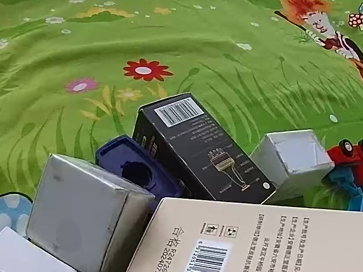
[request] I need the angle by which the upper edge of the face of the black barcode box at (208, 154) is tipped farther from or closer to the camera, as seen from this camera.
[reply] 38 degrees farther
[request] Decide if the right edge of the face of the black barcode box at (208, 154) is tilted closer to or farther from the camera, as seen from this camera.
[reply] Farther
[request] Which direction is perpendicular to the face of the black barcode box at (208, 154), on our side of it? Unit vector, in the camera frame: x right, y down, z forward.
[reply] [0.26, -0.62, -0.74]
